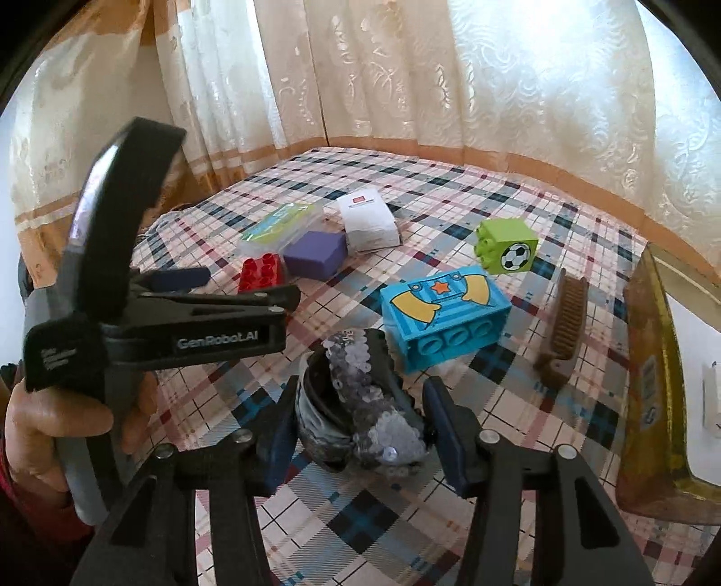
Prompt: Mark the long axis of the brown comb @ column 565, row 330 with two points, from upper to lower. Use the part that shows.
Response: column 577, row 271 and column 547, row 387

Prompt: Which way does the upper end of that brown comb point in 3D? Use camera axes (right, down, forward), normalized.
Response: [0.64, -0.59, 0.49]

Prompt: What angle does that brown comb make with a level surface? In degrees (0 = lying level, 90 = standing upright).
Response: 1 degree.

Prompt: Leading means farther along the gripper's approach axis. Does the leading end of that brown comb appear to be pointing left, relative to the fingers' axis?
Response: No.

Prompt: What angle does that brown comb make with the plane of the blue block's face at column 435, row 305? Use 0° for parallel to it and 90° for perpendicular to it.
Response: 1 degree.

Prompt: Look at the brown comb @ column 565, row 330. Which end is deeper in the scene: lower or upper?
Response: Upper.

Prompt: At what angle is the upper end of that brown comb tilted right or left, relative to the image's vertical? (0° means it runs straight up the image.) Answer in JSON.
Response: {"direction": "right", "degrees": 14}

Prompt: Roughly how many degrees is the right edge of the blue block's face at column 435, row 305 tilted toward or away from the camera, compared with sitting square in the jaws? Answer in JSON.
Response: {"direction": "toward", "degrees": 7}

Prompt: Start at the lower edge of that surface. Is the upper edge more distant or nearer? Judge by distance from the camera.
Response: More distant.

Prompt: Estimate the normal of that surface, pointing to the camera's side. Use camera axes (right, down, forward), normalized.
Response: [-0.13, -0.73, -0.67]

